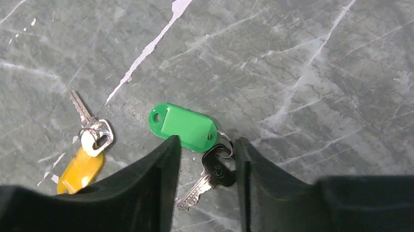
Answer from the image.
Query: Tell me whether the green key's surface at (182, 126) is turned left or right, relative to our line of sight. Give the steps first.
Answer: Normal (right, down, forward): [-0.40, -0.02, -0.92]
Result: left
